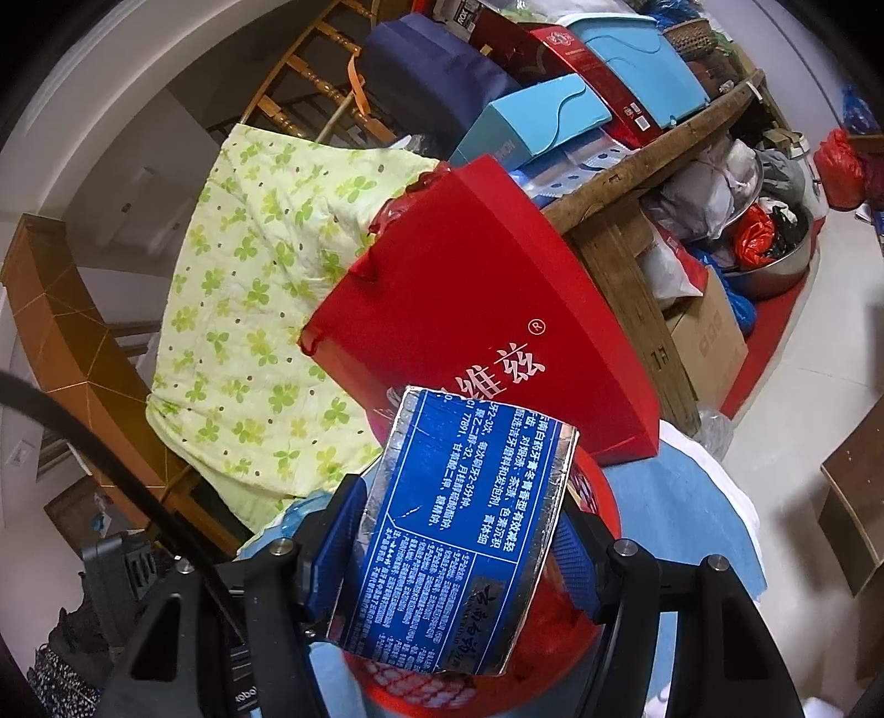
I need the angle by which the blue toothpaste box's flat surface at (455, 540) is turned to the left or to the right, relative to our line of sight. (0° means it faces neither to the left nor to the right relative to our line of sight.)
2° right
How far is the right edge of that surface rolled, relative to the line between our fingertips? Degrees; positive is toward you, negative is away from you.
-1
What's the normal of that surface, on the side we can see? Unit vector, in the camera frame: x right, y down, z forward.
(0.00, -0.44, -0.90)
